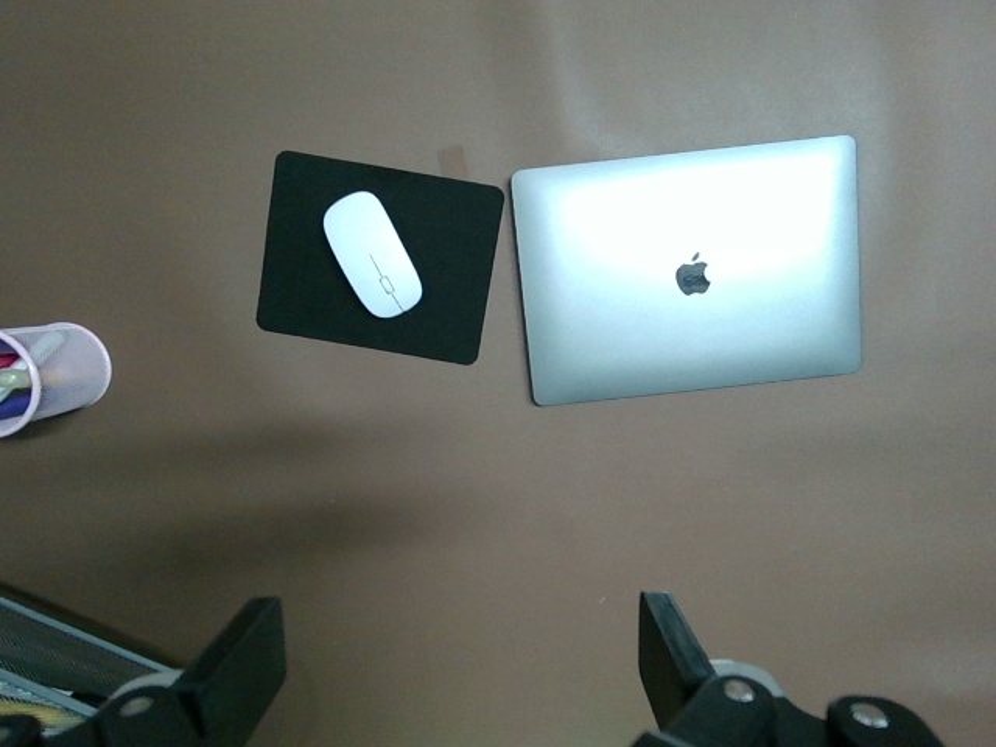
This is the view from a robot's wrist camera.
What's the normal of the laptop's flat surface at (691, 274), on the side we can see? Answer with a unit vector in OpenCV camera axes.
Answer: [-0.01, 0.14, -0.99]
